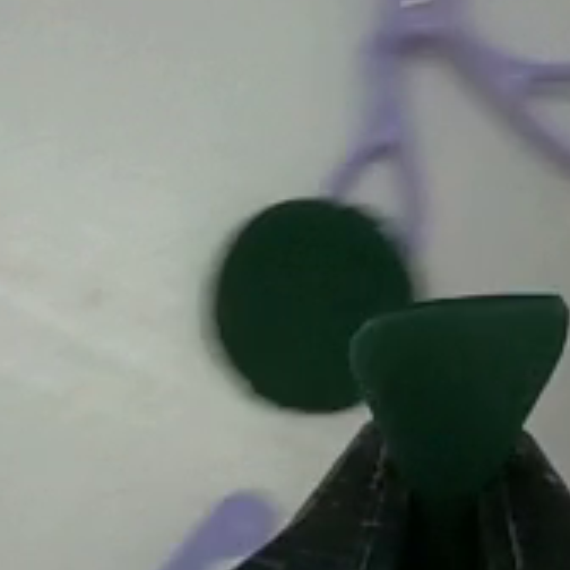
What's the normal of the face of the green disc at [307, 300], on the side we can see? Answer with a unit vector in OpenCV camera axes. [0.05, -0.07, -1.00]
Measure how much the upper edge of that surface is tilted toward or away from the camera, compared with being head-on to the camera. 3° away from the camera
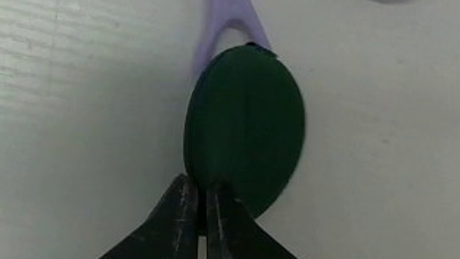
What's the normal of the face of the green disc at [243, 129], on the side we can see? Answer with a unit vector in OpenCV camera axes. [0.43, 0.08, -0.90]
